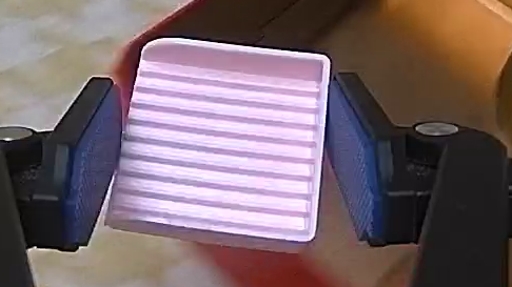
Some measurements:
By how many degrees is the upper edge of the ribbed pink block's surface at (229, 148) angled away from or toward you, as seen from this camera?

17 degrees away from me

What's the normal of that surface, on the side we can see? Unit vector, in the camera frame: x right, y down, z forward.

[-0.05, -0.30, -0.95]

